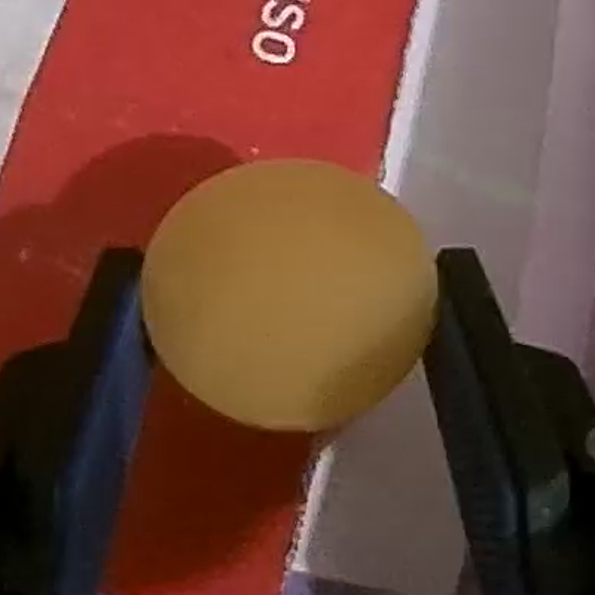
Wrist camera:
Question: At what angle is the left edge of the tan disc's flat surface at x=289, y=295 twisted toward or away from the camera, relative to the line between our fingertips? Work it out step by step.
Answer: Normal (right, down, forward): x=0.01, y=-0.19, z=-0.98
Line between the fingertips: x=1.00, y=0.00, z=0.02
Result: 1 degree away

